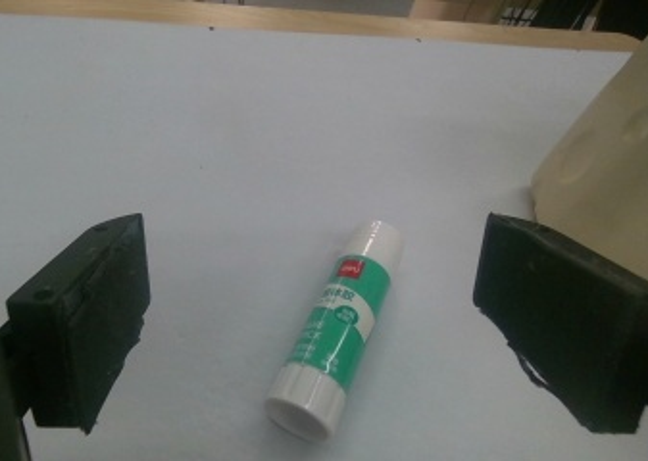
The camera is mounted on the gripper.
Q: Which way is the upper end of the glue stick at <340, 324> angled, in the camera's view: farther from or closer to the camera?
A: farther
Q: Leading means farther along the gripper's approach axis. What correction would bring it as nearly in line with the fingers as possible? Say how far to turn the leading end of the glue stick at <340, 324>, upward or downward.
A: turn it 27 degrees down
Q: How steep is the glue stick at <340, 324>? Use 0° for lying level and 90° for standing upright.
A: 1 degree
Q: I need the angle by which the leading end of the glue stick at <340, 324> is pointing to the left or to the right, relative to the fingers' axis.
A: 29 degrees right
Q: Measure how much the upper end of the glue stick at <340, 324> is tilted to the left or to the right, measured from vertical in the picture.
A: 24 degrees right
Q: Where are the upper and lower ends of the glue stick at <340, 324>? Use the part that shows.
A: <384, 223> and <292, 432>
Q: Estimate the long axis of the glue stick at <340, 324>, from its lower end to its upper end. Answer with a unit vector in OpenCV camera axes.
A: [0.36, -0.63, 0.69]
